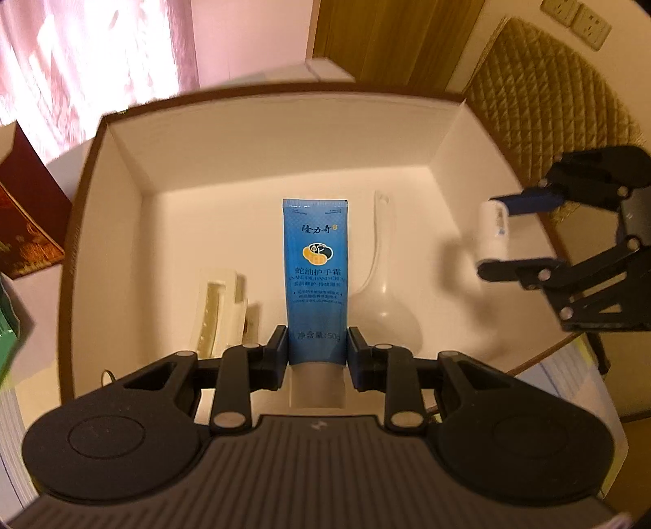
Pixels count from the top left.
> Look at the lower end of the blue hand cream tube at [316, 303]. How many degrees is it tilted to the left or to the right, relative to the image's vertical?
Right by 1°
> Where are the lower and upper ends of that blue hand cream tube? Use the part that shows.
[317, 407] and [314, 198]
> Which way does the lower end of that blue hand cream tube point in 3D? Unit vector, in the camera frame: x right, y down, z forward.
(0.02, 0.98, -0.19)
